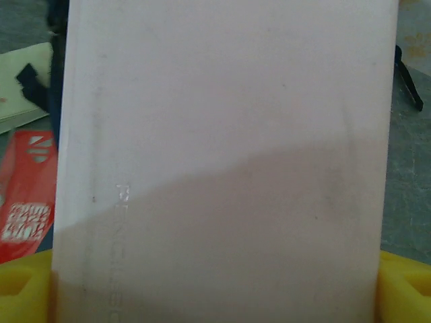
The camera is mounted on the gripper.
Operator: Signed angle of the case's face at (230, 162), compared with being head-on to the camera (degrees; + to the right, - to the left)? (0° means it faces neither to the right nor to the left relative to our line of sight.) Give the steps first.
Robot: Normal (right, down, forward): x=0.01, y=-0.05, z=-1.00
Result: 4
